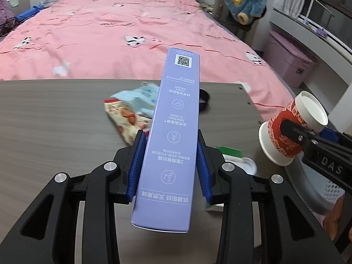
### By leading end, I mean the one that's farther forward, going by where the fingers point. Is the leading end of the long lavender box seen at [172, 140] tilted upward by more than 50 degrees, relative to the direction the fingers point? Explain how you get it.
Ends: upper [184, 49]; lower [159, 230]
Axis, lower to upper (right, down, forward): x=0.11, y=-0.87, z=0.48
Fingers: x=-0.05, y=-0.46, z=0.89
Result: no

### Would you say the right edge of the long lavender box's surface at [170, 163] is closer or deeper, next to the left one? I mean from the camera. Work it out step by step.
Normal (right, down, forward): x=0.18, y=-0.46, z=-0.87
Result: deeper

